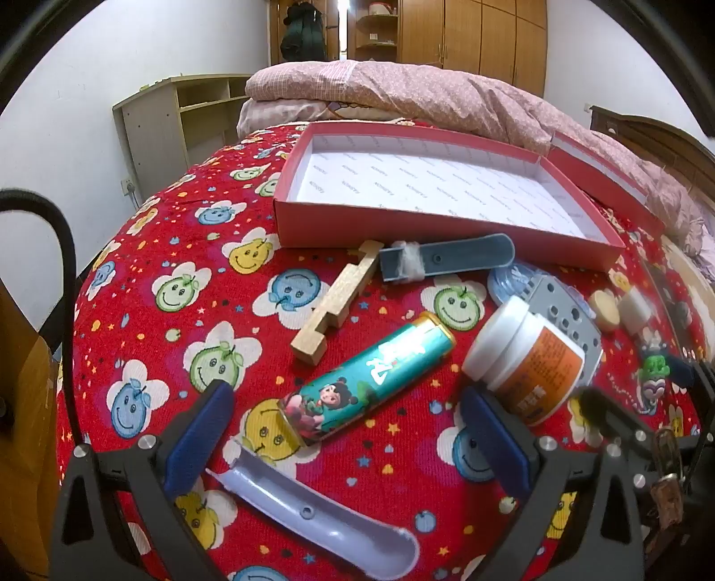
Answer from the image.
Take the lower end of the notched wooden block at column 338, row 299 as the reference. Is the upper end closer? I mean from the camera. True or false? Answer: False.
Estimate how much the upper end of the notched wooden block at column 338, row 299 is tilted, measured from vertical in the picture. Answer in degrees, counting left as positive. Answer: -37
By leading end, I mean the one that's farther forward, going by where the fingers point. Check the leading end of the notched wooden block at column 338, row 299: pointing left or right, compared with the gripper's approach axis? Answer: Right.
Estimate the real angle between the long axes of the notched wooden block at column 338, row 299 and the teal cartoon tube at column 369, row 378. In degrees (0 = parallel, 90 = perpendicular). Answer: 26°.
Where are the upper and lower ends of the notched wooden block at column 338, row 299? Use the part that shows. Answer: column 381, row 243 and column 295, row 356
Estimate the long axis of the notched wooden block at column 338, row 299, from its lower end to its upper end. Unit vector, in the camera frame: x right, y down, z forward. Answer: [0.49, -0.67, 0.56]
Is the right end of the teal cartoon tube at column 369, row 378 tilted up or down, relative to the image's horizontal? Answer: Up.
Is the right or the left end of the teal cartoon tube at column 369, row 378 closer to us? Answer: Left.
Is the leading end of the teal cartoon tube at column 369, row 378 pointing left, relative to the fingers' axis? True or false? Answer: False.
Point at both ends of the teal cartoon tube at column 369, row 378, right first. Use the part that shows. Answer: column 445, row 325 and column 291, row 426
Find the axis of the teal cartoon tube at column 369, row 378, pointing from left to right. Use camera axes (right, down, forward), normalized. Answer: [0.82, -0.44, 0.38]
